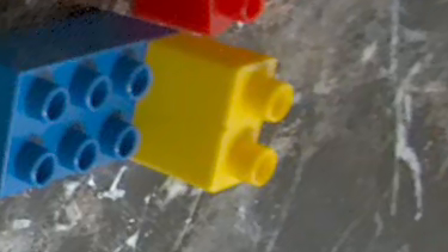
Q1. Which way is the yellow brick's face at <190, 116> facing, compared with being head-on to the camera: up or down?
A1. Down

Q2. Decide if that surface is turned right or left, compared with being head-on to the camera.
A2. Left

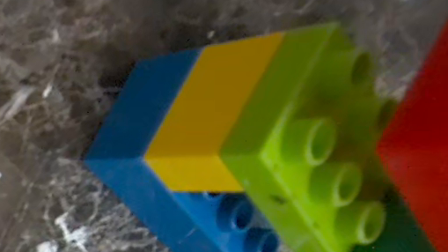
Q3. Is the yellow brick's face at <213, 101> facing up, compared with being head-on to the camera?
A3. Yes

